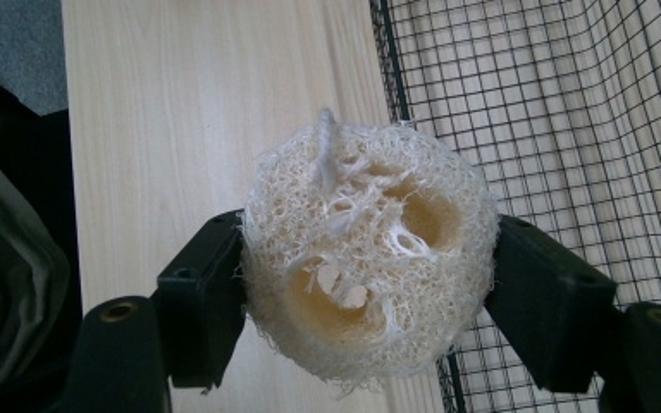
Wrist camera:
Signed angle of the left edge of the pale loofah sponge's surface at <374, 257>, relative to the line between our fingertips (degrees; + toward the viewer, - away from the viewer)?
-4
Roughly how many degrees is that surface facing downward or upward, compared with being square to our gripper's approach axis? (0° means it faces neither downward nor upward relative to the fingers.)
up by 14 degrees
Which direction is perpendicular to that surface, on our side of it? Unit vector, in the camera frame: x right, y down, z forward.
(-0.05, 0.07, -1.00)
